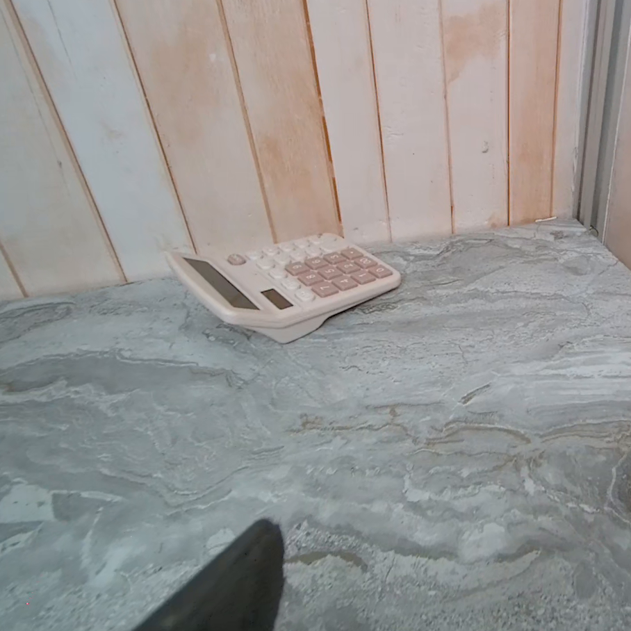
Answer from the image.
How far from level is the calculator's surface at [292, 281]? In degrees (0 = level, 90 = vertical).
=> 8°
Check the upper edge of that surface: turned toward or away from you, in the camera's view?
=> away
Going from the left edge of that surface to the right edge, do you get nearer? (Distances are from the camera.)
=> yes
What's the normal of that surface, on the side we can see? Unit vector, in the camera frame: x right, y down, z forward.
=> (-0.08, -0.87, -0.49)
